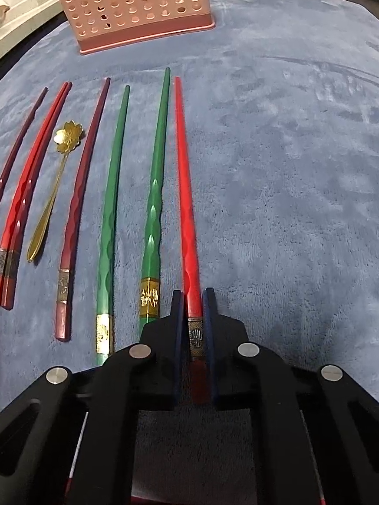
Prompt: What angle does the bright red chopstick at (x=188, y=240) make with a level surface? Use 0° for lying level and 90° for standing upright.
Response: 1°

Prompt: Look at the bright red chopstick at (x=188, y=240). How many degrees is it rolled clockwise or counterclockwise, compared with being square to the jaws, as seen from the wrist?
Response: CCW by 6°

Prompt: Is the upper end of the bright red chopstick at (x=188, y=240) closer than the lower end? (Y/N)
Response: N

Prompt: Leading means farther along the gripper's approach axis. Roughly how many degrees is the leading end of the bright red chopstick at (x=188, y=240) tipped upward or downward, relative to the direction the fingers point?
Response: Up by 47°

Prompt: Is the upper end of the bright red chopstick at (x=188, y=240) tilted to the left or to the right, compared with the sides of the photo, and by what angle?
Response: Left by 4°

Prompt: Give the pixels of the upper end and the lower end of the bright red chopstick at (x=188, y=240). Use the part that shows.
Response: (x=177, y=76) and (x=200, y=403)

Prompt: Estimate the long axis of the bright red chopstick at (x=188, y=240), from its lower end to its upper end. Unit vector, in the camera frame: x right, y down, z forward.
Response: x=-0.06, y=-0.91, z=0.40

